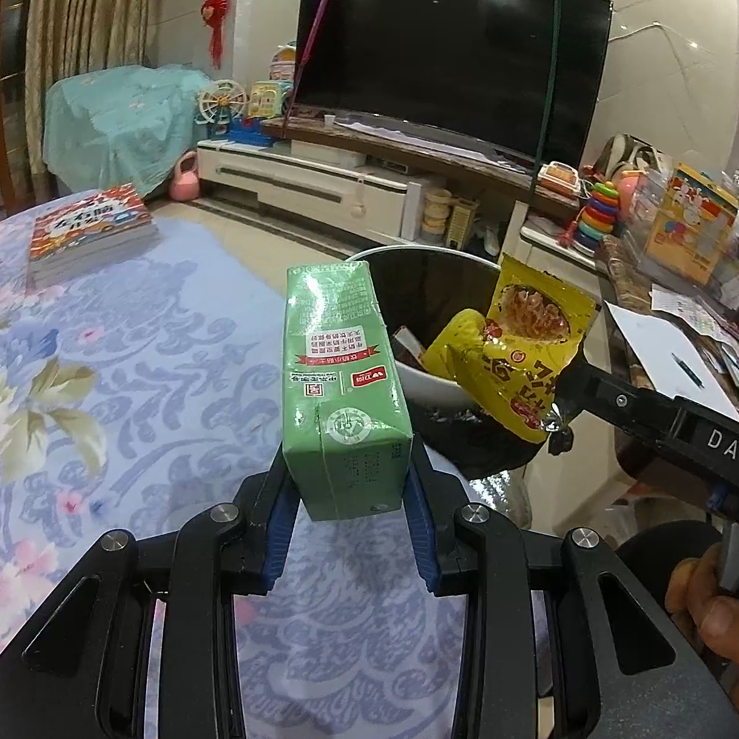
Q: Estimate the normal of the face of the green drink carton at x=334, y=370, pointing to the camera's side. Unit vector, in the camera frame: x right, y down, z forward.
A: x=-0.03, y=-0.64, z=-0.77
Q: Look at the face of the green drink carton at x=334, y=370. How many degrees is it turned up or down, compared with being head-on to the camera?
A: 40 degrees up.
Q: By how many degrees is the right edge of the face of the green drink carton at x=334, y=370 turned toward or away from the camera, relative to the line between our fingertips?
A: 5 degrees toward.
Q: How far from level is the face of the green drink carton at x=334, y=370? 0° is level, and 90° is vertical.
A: 12 degrees.
